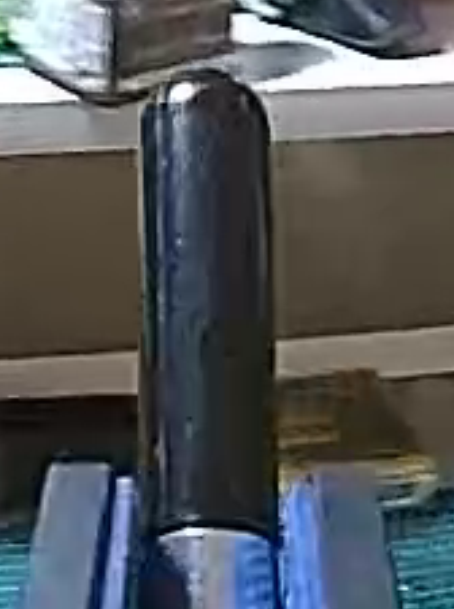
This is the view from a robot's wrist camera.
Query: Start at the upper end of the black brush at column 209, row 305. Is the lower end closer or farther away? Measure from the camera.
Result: closer
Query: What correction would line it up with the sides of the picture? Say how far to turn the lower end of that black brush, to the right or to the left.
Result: turn it to the left by 2 deg
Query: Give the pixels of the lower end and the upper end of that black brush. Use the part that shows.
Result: column 218, row 536 and column 200, row 74
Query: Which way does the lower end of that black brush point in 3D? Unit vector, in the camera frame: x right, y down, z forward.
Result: (0.04, 0.87, -0.50)
